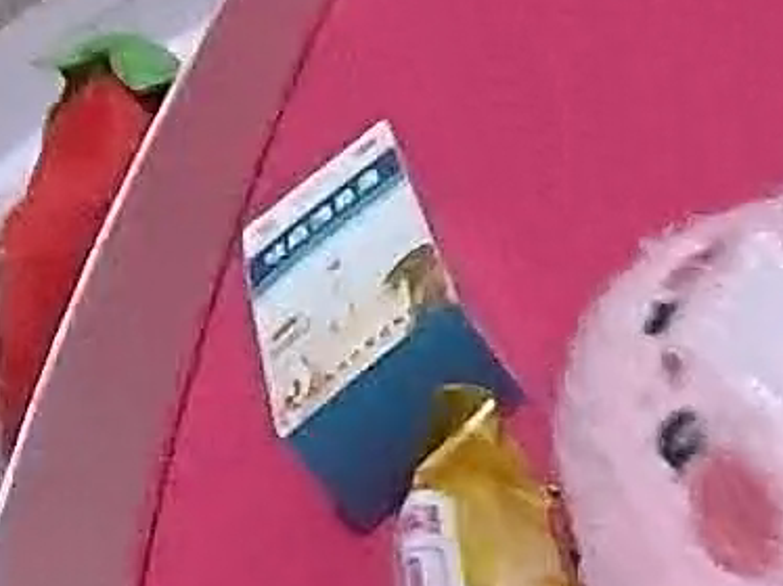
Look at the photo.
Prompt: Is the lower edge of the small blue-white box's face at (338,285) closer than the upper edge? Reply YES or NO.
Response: YES

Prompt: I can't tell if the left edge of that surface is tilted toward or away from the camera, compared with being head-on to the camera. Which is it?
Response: away from the camera

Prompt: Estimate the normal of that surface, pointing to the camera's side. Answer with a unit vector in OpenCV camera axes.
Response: [-0.57, -0.65, -0.50]

